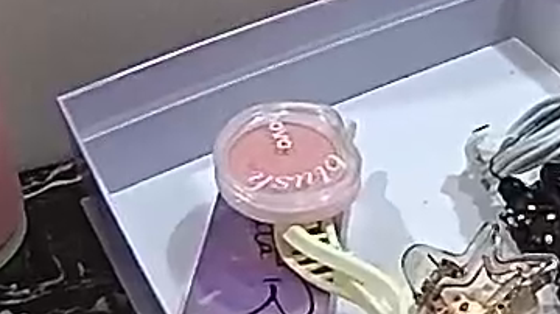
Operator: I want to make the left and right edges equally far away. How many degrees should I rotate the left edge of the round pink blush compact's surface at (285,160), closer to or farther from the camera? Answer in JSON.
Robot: {"turn": "closer", "degrees": 4}
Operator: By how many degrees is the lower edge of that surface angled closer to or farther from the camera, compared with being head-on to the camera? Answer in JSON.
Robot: {"direction": "closer", "degrees": 44}
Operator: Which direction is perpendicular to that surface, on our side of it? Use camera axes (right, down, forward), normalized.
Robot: (-0.06, -0.70, -0.71)
